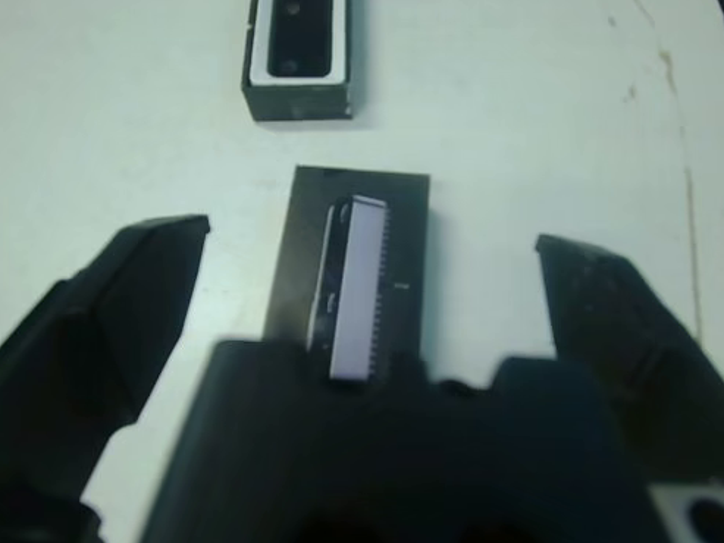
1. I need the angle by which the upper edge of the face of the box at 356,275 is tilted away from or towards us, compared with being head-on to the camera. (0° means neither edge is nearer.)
away from us by 21°
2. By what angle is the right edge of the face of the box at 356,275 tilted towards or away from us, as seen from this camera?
towards us by 3°
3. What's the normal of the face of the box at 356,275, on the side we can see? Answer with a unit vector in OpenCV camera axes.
(-0.04, -0.36, -0.93)
